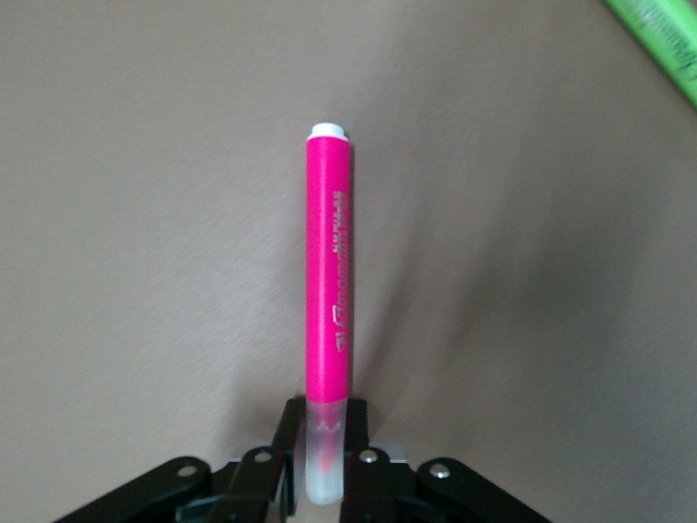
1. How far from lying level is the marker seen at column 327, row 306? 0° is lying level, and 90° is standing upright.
2 degrees
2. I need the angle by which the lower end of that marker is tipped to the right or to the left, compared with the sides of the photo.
to the left by 1 degree
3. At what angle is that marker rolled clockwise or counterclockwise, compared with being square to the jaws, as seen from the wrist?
clockwise by 2 degrees
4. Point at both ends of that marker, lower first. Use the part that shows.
column 325, row 503 and column 329, row 123
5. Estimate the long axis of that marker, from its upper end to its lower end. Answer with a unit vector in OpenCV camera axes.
x=-0.02, y=1.00, z=0.04
